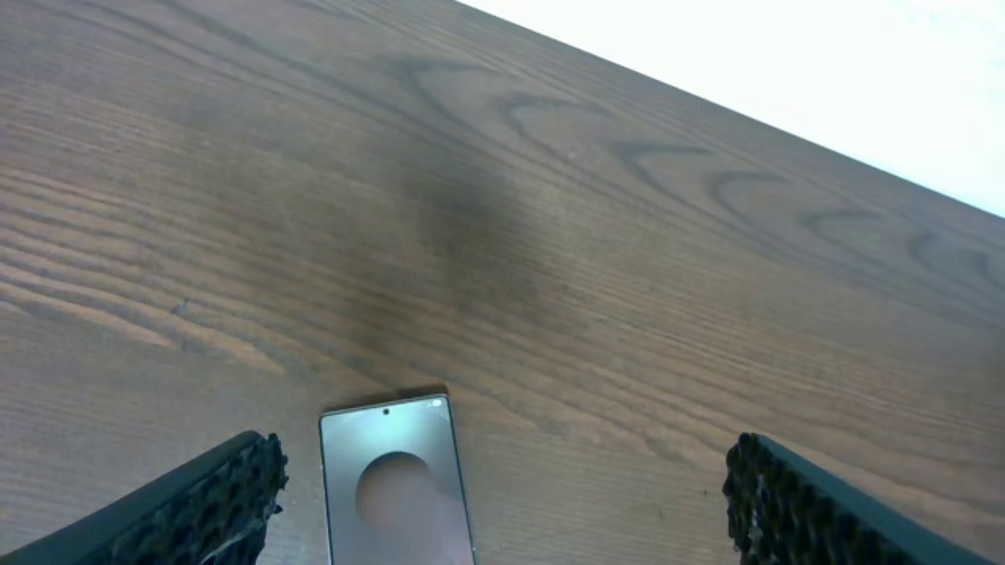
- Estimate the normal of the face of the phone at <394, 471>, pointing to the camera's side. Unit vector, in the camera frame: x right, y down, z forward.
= x=0.25, y=-0.32, z=-0.91
